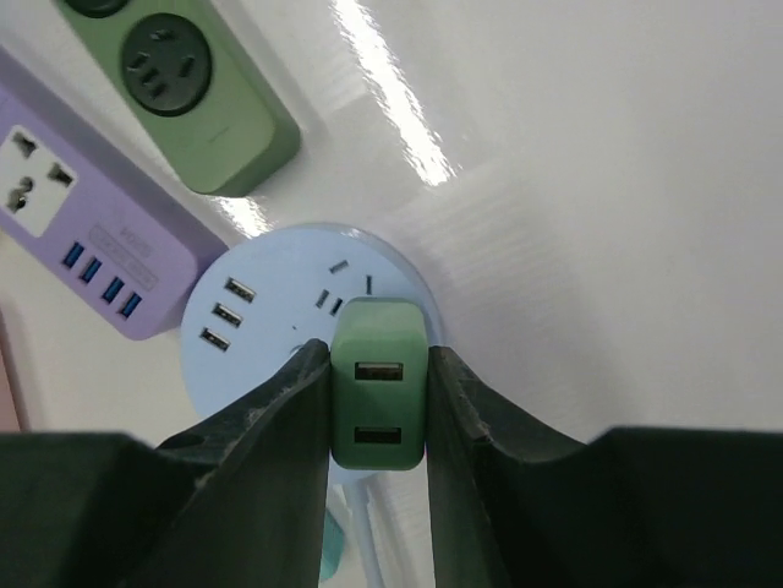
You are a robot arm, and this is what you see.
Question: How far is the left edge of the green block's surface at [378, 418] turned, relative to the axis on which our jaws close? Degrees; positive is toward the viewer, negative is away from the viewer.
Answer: -1

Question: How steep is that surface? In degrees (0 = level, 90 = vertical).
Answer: 7°.

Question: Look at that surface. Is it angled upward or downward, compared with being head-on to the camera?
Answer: Down.

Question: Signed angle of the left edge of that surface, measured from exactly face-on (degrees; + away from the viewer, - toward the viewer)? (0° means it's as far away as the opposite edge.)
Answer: 2

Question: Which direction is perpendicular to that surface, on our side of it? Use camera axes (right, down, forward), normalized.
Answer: [-0.01, 0.17, -0.98]

